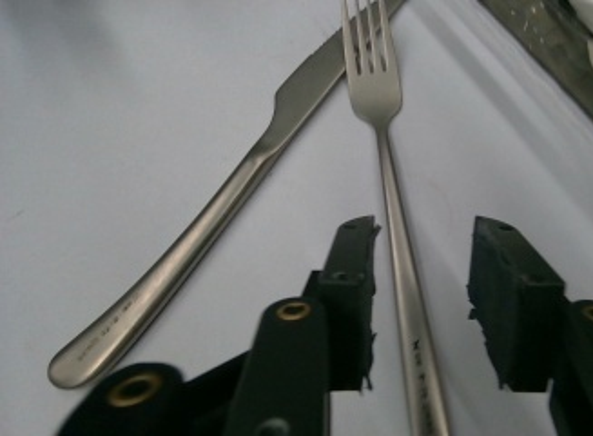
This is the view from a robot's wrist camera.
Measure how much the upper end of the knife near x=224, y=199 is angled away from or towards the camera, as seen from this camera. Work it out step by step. Ends: upper x=348, y=39; lower x=76, y=393
Axis, lower to upper (right, down, forward): [0.56, -0.82, 0.15]
Result: away by 6 degrees
